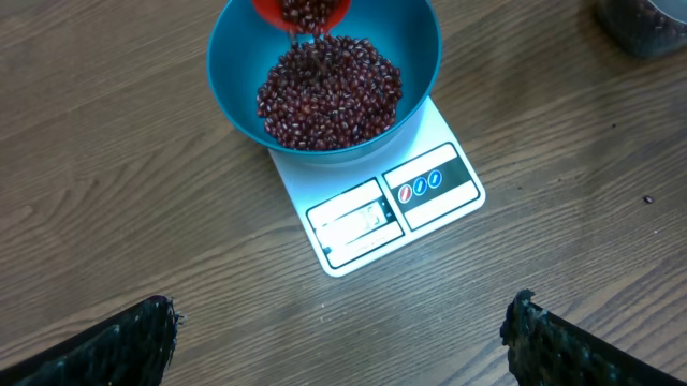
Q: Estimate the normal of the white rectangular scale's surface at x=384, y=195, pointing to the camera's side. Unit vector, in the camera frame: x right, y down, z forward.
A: x=-0.04, y=-0.18, z=-0.98
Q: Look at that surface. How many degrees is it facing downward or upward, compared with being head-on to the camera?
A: 10 deg up
